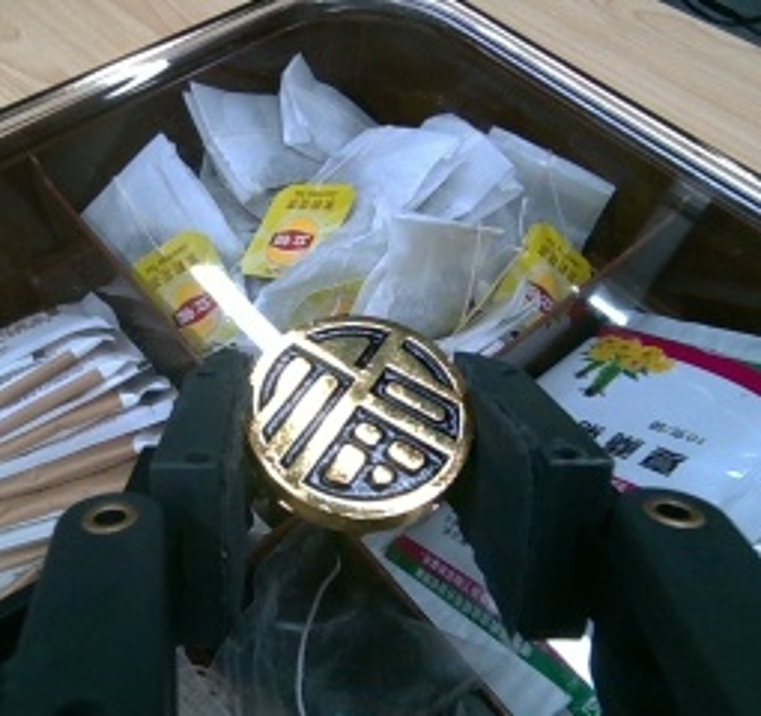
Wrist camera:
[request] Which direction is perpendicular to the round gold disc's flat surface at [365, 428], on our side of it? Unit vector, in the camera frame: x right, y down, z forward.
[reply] x=0.07, y=-0.56, z=-0.83
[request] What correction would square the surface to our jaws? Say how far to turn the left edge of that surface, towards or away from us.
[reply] Turn it towards us by 3°.
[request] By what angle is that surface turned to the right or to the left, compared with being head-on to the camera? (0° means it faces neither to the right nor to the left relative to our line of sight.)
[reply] Right by 3°.
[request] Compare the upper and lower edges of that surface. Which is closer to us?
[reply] Lower.
